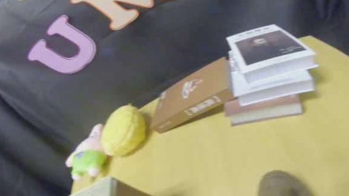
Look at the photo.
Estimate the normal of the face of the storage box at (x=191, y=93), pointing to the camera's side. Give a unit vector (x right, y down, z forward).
(-0.70, -0.61, -0.37)
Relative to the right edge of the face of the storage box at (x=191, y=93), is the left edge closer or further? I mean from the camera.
Further
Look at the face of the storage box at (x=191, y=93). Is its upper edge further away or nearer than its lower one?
Further away
